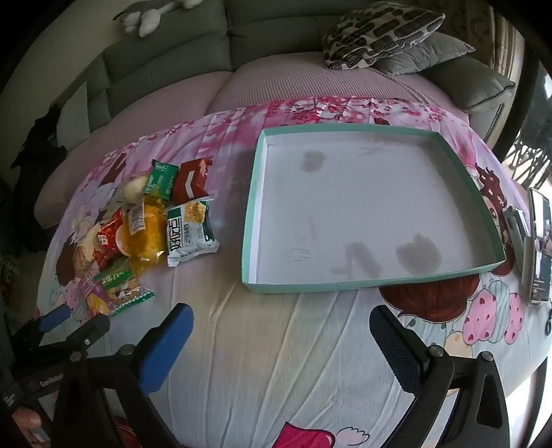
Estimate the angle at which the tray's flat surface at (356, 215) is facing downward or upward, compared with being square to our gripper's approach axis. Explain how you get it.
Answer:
Normal (right, down, forward): [-0.17, -0.54, -0.83]
Fingers: [0.02, -0.17, 0.99]
Result: upward by 43°
